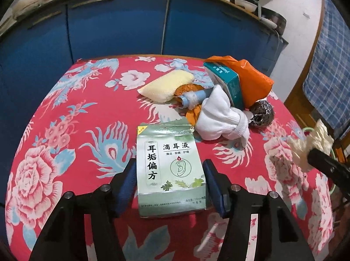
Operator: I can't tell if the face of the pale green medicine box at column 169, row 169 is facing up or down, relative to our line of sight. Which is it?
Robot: Up
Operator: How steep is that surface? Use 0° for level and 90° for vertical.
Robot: 2 degrees
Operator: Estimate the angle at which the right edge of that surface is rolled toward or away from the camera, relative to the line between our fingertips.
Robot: 4 degrees away from the camera
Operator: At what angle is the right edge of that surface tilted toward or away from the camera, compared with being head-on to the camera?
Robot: 4 degrees away from the camera
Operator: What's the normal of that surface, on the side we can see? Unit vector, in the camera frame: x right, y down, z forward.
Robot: (0.10, -0.63, -0.77)
